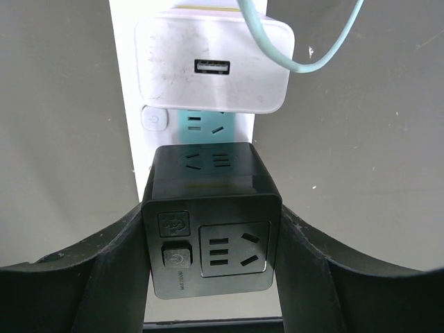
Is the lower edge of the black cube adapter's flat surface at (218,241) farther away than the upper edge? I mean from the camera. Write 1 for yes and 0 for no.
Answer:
1
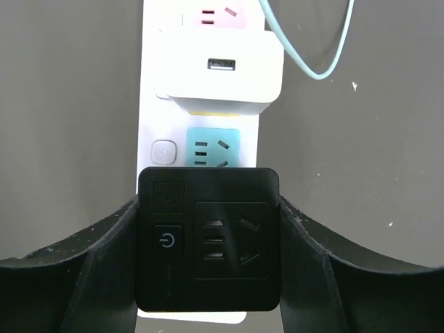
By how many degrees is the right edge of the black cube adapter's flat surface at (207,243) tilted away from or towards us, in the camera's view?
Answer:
0°
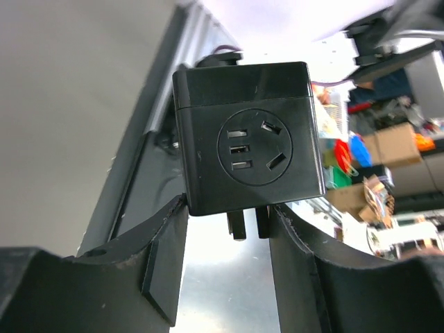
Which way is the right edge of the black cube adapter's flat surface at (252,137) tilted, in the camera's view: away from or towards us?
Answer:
away from us
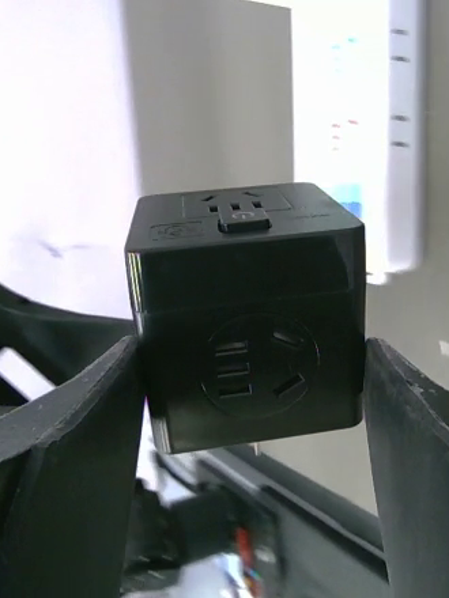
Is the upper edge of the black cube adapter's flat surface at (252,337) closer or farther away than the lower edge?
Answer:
closer
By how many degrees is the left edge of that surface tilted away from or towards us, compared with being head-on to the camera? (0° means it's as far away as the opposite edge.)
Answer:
towards us by 7°
